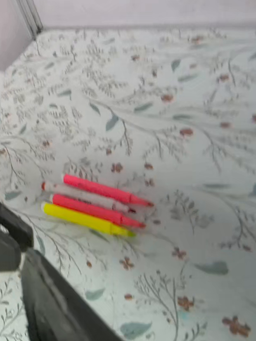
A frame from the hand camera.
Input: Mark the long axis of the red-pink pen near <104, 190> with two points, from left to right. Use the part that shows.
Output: <63, 178> and <153, 205>
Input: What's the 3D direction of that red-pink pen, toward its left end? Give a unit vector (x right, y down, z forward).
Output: (-0.94, -0.19, 0.28)
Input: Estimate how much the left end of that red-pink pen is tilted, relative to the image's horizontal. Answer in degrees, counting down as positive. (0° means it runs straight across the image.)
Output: -17
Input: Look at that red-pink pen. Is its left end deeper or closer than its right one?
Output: Deeper
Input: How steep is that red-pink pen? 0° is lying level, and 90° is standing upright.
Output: 1°
